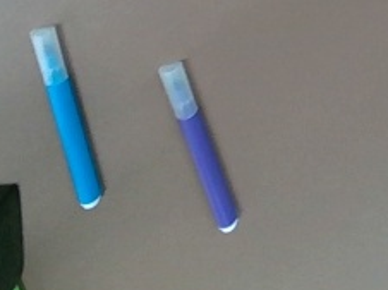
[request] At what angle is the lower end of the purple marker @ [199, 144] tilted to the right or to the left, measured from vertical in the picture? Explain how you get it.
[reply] Ends: lower [232, 230]; upper [168, 63]
Result: 21° right.
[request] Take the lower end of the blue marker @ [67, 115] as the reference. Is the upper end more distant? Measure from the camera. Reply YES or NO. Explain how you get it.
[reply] Ends: upper [41, 28]; lower [95, 206]
Axis, lower to upper (right, down, forward): x=-0.21, y=-0.83, z=-0.52
Result: NO
